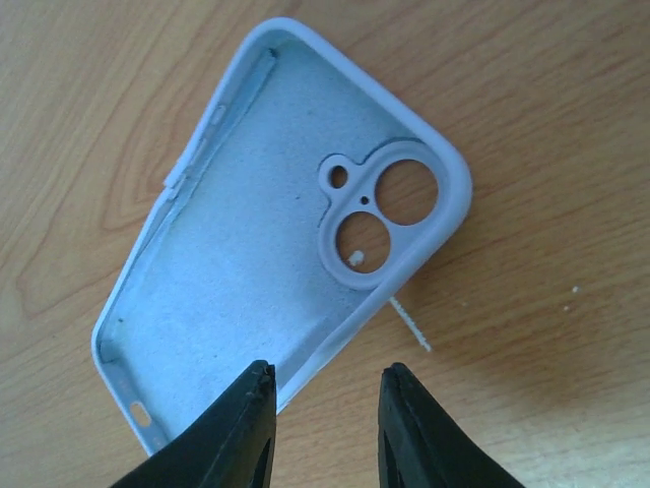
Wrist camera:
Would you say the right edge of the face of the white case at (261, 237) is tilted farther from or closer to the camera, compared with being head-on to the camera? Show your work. Normal (right, down, forward): (-0.49, 0.12, -0.86)
Result: Closer.
